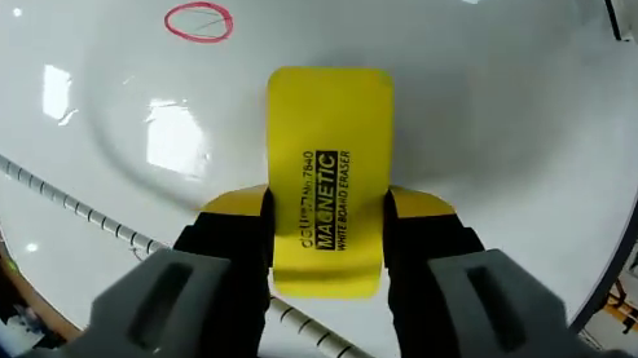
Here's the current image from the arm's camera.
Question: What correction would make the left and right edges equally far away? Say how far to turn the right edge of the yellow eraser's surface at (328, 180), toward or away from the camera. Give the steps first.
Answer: Normal (right, down, forward): x=-0.05, y=0.29, z=-0.96
Result: Turn it away from the camera by 1°.

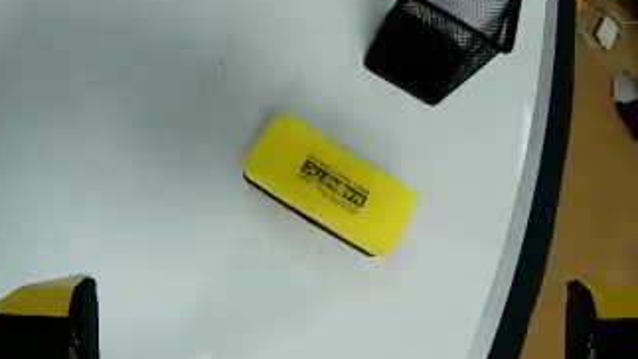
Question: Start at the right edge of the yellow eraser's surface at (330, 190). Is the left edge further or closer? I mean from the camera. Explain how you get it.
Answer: Normal (right, down, forward): x=0.21, y=-0.23, z=-0.95
Result: Closer.

